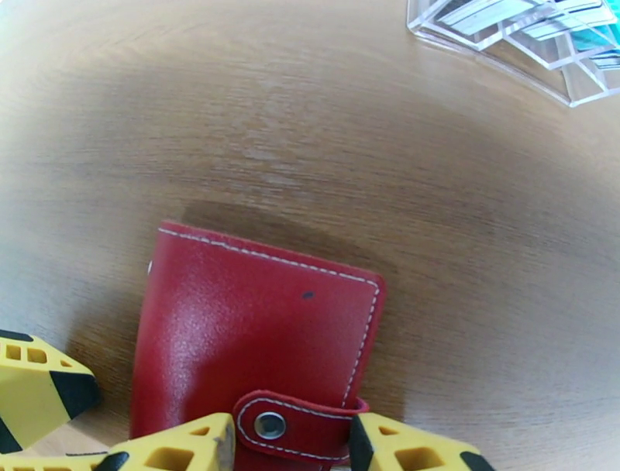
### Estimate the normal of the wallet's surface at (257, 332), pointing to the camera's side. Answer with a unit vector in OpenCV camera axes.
(-0.01, -0.12, -0.99)

